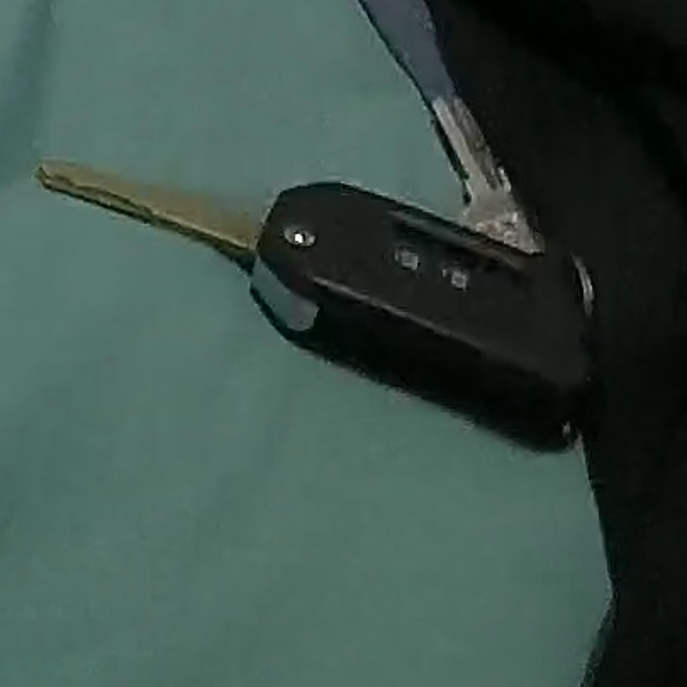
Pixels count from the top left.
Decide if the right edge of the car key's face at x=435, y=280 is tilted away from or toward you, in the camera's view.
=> away from me
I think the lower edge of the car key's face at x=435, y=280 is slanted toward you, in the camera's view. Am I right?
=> yes
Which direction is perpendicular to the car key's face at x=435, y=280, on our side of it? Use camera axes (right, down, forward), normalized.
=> x=0.28, y=-0.64, z=-0.71
